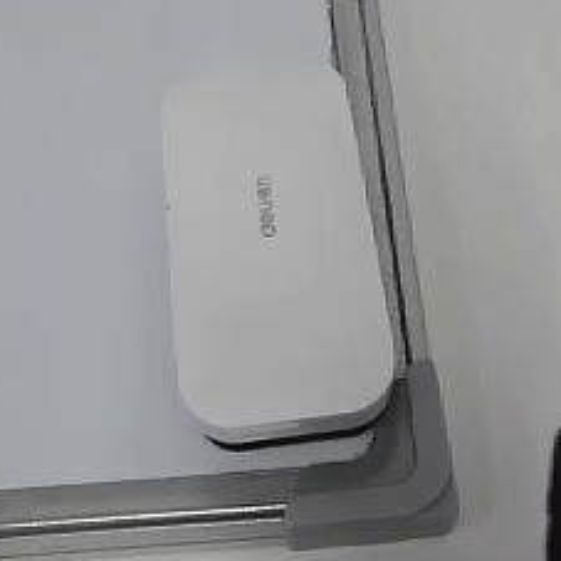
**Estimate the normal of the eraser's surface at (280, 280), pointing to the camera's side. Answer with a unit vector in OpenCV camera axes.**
(-0.05, -0.57, -0.82)

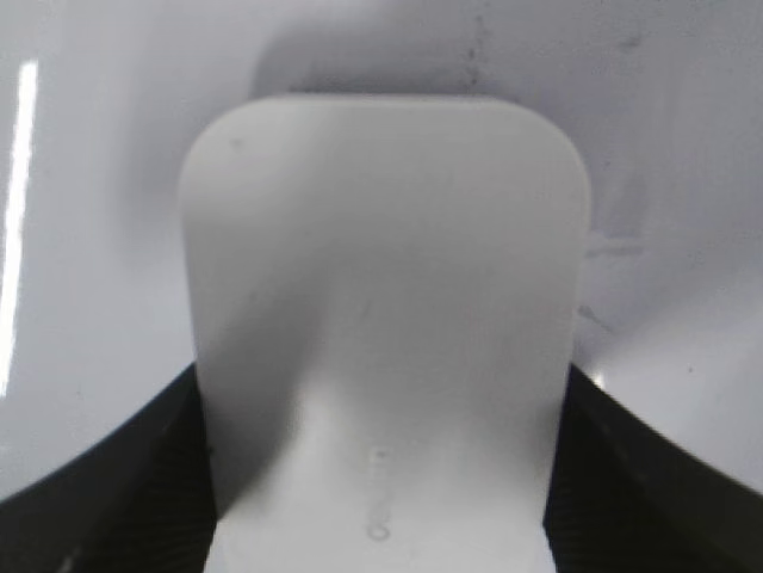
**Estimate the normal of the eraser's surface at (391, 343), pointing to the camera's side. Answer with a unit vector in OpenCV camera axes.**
(-0.02, 0.33, -0.94)

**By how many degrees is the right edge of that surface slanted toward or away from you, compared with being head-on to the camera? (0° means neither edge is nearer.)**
1° toward me.

